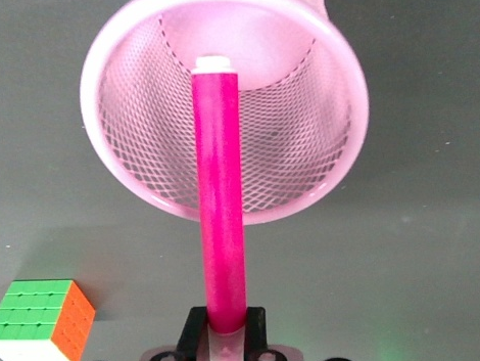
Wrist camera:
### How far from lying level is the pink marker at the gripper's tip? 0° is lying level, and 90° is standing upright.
24 degrees

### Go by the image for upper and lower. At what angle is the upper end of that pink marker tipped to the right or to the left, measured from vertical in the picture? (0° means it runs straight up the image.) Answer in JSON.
{"direction": "left", "degrees": 3}

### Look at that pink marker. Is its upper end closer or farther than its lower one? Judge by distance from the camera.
Closer

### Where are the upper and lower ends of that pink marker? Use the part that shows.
column 213, row 56 and column 227, row 333

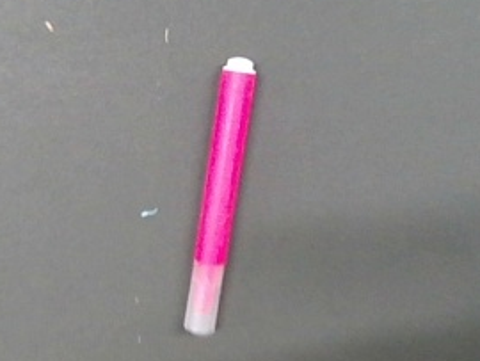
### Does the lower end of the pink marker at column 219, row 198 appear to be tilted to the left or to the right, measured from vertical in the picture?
Left

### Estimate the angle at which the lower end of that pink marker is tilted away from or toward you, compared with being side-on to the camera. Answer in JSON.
{"direction": "away", "degrees": 7}

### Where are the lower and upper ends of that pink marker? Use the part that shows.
column 197, row 335 and column 242, row 57

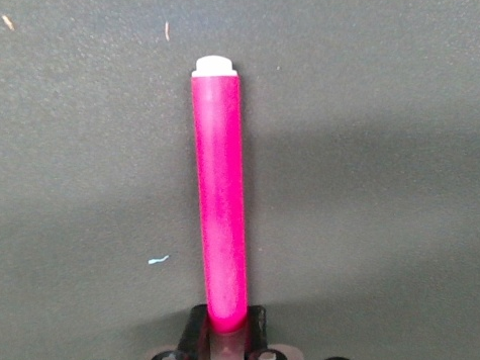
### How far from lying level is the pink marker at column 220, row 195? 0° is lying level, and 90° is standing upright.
1 degree

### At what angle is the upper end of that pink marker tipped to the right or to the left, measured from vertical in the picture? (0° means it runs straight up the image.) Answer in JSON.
{"direction": "left", "degrees": 3}

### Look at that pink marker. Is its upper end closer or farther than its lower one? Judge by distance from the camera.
Closer

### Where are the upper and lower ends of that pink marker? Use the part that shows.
column 213, row 56 and column 229, row 332

